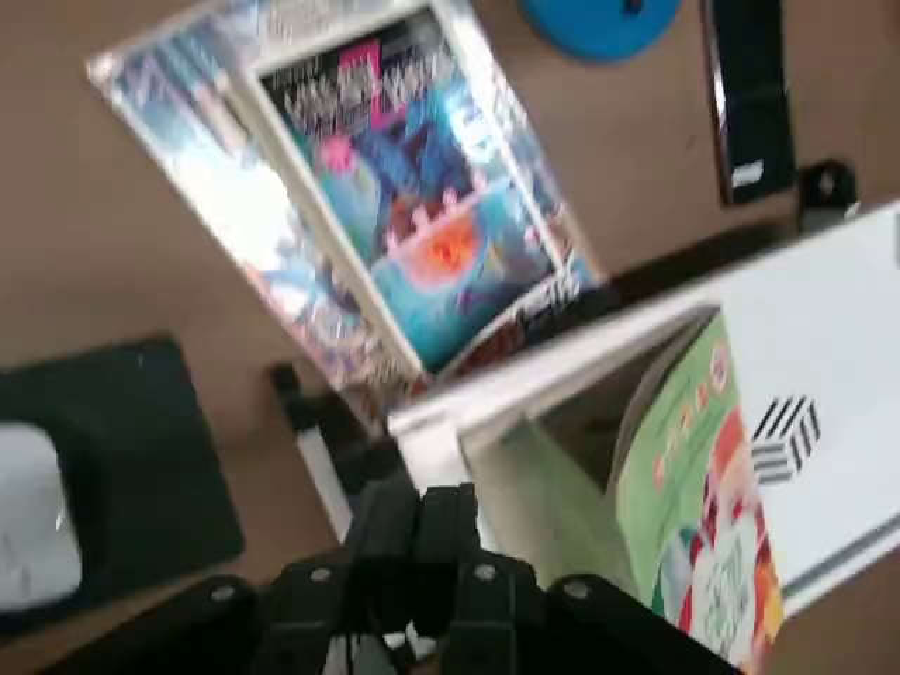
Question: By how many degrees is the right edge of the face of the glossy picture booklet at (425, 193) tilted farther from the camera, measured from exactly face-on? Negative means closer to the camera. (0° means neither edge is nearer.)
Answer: 32

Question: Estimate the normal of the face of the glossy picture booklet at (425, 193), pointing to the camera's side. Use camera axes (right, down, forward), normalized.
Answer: [0.55, 0.06, -0.83]

